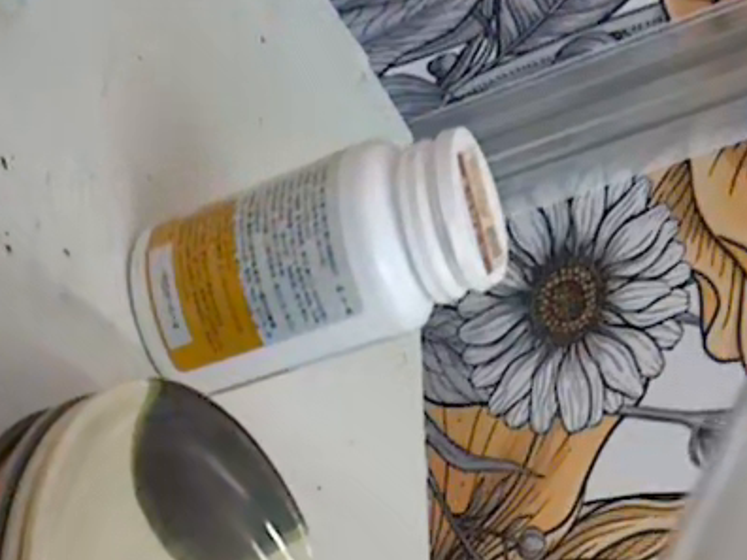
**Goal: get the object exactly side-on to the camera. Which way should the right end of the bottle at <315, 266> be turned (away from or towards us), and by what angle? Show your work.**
Ends: right <496, 192>; left <140, 337>
Axis, left to right (right, down, forward): (0.91, -0.30, -0.29)
Result: turn it away from us by 19 deg

